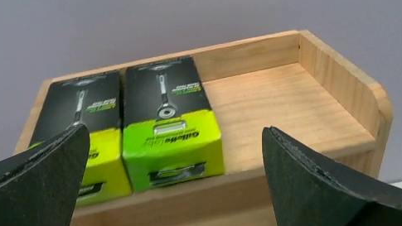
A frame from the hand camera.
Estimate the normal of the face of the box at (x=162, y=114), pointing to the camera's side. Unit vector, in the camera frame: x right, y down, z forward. (-0.11, -0.78, -0.61)
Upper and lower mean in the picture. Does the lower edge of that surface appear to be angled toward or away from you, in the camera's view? toward me
